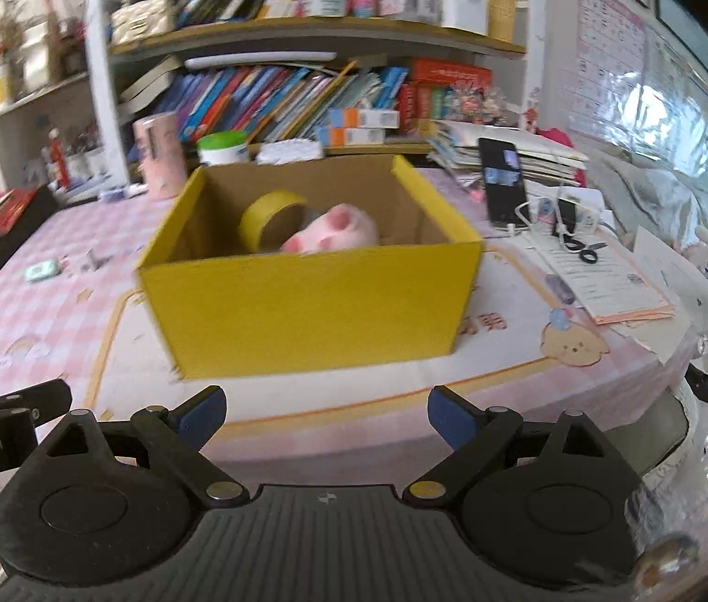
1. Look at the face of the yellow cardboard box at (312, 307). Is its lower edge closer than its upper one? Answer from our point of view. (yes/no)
No
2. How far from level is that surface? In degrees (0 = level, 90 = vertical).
90 degrees
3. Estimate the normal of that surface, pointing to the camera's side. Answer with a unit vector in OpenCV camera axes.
x=0.18, y=0.65, z=-0.74
